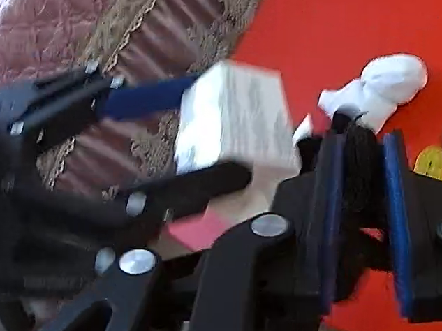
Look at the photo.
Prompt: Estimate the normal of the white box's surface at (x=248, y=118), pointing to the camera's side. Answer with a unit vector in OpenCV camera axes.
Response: [0.27, -0.63, -0.73]

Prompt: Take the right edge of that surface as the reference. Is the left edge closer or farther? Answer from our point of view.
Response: closer

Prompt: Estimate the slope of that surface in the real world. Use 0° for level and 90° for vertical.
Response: 54 degrees

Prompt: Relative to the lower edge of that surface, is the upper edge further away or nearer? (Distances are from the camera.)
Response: further away

